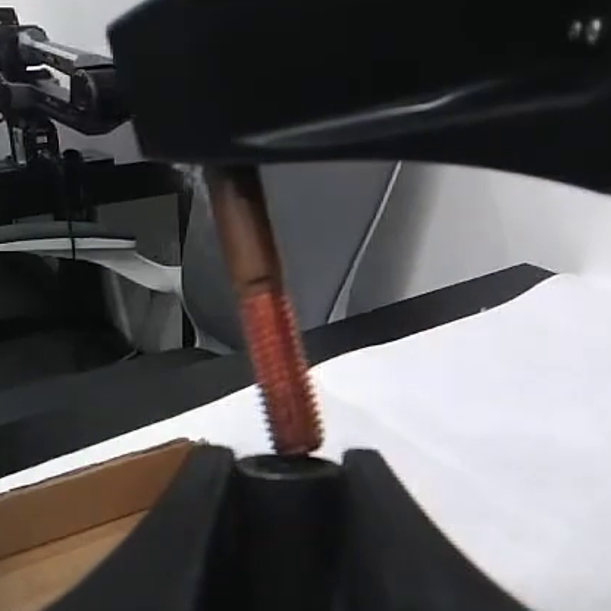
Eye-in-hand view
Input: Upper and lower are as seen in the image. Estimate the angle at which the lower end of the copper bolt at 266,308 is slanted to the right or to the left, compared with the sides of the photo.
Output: 14 deg right
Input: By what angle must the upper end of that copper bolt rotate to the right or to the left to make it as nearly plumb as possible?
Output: turn it 15 deg right
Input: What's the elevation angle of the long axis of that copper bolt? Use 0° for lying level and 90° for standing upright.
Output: 62 deg
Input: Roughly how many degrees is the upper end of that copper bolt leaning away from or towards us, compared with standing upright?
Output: 24 deg away
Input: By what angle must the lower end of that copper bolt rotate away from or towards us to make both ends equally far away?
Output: 0 deg
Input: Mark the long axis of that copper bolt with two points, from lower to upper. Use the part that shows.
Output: 302,454 and 229,162
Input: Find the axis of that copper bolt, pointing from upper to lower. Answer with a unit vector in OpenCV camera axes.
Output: (0.24, 0.97, 0.01)
